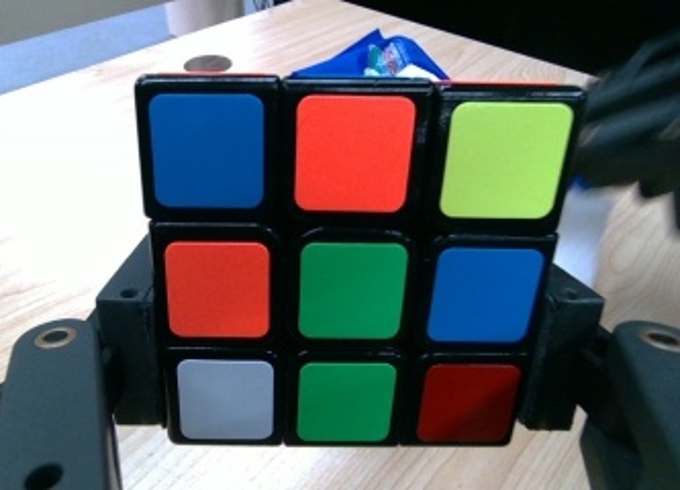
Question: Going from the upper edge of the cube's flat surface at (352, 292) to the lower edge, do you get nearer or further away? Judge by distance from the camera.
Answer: further away

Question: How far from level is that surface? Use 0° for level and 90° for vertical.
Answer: 65°

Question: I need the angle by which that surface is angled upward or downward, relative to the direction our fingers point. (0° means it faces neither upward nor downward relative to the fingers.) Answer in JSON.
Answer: {"direction": "down", "degrees": 3}

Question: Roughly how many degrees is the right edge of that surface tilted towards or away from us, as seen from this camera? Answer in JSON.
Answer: {"direction": "away", "degrees": 6}

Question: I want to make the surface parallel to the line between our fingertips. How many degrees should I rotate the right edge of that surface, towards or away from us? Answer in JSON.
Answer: {"turn": "away", "degrees": 3}

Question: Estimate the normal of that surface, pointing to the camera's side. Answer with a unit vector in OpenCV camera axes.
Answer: (0.07, 0.35, -0.93)

